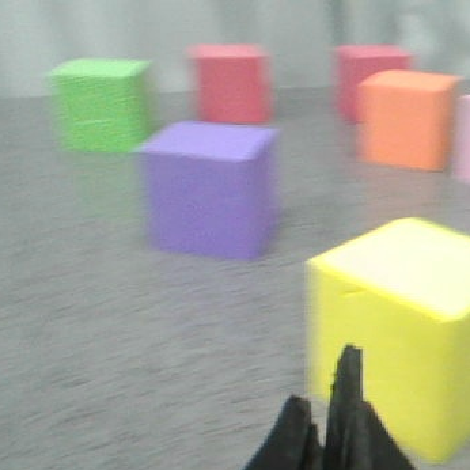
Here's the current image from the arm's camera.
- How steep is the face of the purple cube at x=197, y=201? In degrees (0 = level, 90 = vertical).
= 89°
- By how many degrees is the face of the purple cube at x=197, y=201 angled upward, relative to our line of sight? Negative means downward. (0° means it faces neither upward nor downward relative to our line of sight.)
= -24
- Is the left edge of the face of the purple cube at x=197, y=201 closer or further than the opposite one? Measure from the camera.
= Further
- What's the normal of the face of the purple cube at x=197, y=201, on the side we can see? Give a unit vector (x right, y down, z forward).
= x=-0.31, y=0.42, z=-0.85
